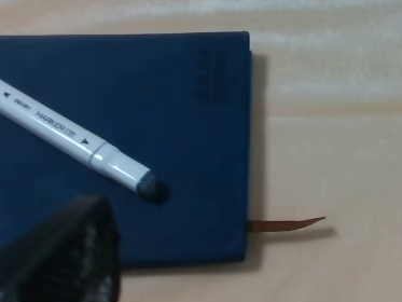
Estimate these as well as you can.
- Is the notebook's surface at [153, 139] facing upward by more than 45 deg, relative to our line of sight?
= No.
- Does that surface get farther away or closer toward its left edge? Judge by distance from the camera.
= Farther away.
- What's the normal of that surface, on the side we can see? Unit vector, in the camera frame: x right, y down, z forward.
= [-0.12, -0.50, -0.86]
